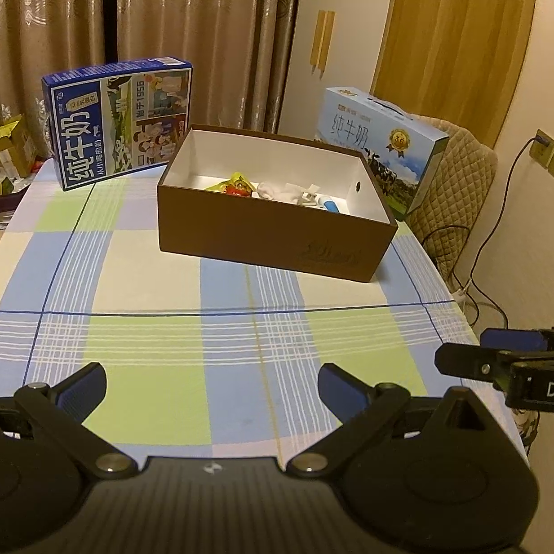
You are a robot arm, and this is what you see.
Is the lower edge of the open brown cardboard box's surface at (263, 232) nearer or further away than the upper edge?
further away
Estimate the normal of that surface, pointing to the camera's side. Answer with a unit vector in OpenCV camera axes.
(-0.01, 0.73, -0.68)
